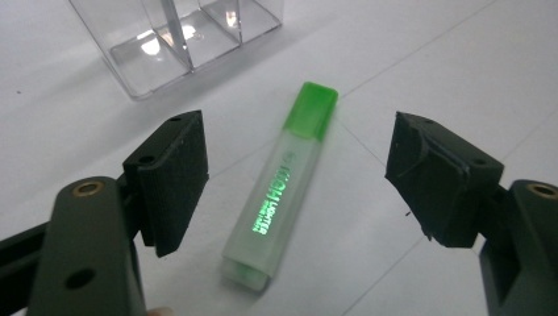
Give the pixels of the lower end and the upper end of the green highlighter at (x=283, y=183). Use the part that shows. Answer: (x=240, y=285) and (x=323, y=85)
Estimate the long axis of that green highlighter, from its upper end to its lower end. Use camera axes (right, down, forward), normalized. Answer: x=-0.36, y=0.81, z=-0.45
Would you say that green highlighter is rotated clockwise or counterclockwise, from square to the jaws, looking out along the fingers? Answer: Clockwise
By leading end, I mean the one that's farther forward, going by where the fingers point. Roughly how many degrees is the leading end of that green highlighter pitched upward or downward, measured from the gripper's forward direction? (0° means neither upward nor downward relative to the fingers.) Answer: Upward by 43°
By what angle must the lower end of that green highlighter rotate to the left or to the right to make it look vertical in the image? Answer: Turn it to the right by 23°
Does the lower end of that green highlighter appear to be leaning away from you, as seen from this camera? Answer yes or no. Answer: No
